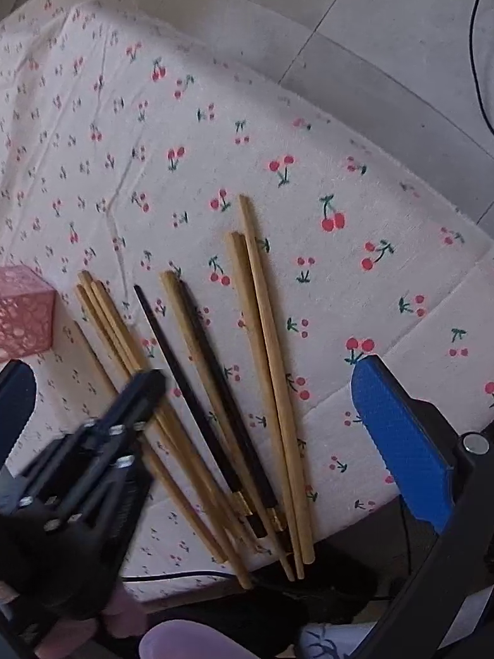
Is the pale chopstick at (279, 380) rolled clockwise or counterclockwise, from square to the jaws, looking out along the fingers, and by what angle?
13° CCW.

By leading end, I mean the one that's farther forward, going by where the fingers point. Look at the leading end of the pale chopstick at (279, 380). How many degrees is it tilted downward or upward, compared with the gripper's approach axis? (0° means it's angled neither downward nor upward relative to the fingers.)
70° up.

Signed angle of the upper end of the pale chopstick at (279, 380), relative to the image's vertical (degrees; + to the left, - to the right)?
10

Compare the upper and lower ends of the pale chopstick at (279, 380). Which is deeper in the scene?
Lower.

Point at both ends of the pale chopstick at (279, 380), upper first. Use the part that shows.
(240, 194) and (308, 564)

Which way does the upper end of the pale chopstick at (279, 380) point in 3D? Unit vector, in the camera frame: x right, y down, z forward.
(-0.21, -0.97, -0.13)

